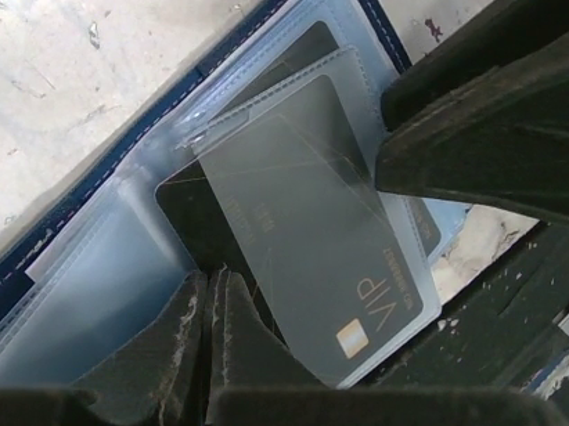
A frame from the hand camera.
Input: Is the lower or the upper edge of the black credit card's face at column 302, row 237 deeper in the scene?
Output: Lower.
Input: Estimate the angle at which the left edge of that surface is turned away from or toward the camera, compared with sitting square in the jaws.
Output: Toward by 30°.
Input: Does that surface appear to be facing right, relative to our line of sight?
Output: Yes.
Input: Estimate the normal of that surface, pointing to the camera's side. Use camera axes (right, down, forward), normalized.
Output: [0.57, 0.13, -0.81]
